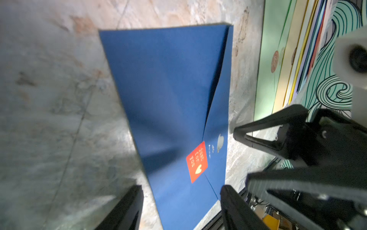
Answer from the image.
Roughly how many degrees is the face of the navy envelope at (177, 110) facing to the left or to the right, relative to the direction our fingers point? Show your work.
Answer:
Normal (right, down, forward): (0.64, 0.28, -0.72)
Fingers: (-0.02, -0.44, 0.90)
Result: to the right by 39 degrees
